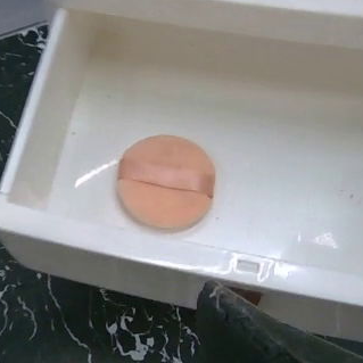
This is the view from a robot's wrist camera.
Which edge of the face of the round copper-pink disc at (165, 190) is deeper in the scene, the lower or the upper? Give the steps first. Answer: Normal (right, down, forward): x=0.13, y=-0.30, z=-0.95
Result: upper
